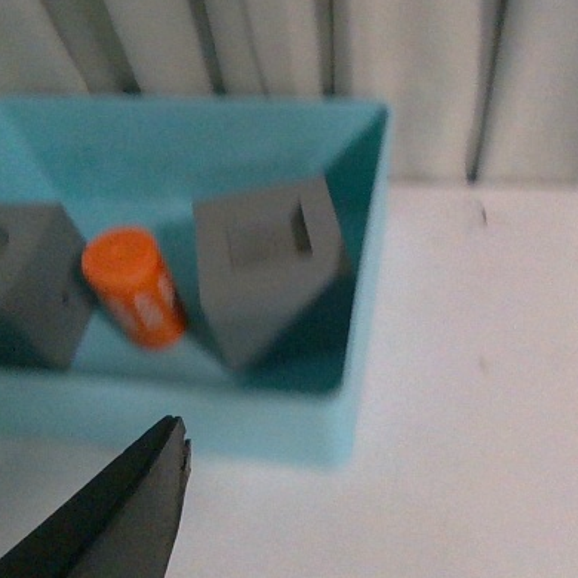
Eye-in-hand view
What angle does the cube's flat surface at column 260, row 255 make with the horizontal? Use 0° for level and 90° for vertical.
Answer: 4 degrees
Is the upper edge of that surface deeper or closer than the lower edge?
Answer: deeper
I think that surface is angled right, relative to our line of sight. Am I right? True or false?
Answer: false
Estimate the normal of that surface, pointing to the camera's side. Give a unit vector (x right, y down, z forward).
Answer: [-0.11, -0.67, -0.73]
